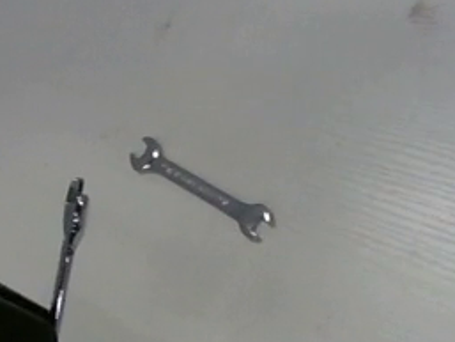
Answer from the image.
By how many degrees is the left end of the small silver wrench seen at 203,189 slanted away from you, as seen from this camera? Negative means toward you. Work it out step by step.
Ends: left 133,148; right 271,230
Axis, right to left (right, down, forward): [-0.64, -0.34, 0.69]
Result: 45
